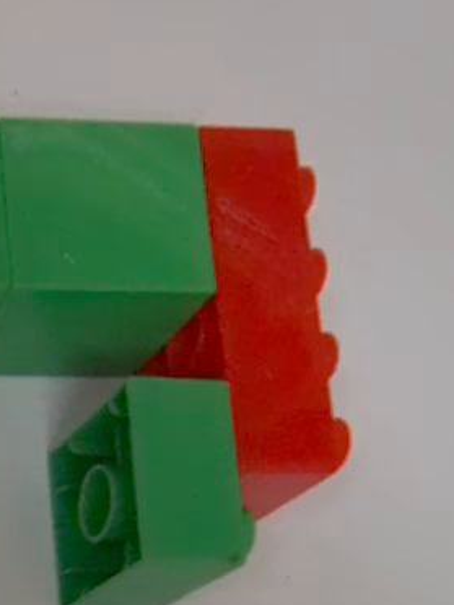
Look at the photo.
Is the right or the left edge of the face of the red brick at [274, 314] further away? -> Right.
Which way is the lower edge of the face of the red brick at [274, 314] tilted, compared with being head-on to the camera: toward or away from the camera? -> Toward.
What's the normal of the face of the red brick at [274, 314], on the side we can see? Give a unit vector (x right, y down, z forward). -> x=0.49, y=-0.48, z=-0.72
